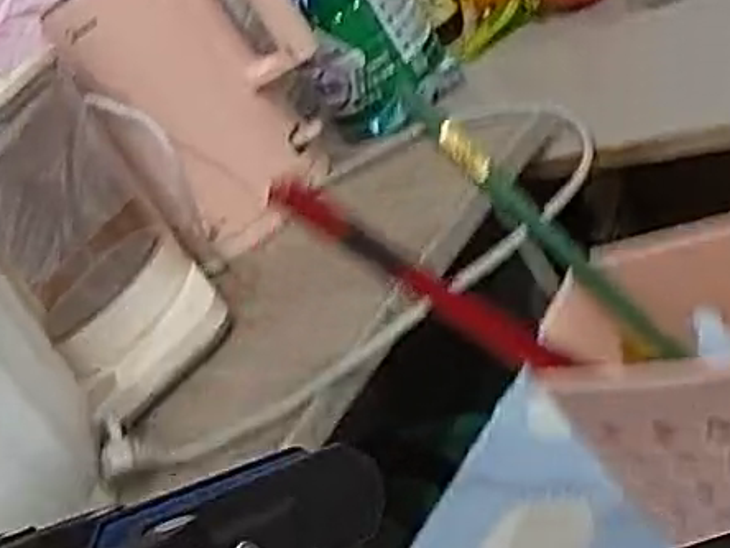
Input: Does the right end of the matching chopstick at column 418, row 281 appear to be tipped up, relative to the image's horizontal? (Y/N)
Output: N
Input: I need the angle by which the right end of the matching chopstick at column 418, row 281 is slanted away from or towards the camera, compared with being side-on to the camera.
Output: Away by 31 deg.
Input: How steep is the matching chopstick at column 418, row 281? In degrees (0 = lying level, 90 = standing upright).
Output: 70 deg.
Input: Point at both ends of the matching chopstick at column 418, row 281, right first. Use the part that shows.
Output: column 565, row 376 and column 276, row 181
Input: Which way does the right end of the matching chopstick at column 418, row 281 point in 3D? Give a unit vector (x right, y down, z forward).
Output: [0.75, 0.48, 0.45]
